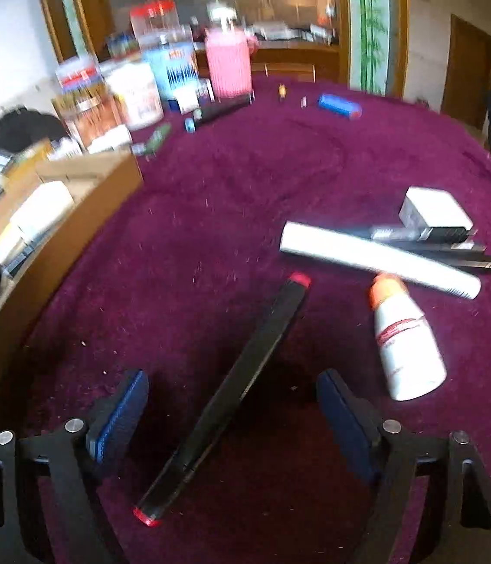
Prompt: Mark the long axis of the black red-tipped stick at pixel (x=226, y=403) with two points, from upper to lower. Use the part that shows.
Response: (x=302, y=275) and (x=141, y=522)

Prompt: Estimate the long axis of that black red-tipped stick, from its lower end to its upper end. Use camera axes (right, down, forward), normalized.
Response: [0.50, -0.70, 0.52]

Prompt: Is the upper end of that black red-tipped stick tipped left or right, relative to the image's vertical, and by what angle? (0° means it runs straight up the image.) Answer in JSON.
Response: {"direction": "right", "degrees": 33}

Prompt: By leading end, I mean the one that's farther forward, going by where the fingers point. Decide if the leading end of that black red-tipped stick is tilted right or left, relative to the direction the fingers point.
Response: Right.

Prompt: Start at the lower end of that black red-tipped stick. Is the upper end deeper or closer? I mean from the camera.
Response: Deeper.

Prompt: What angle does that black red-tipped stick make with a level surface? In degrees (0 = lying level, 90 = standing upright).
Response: 2 deg.

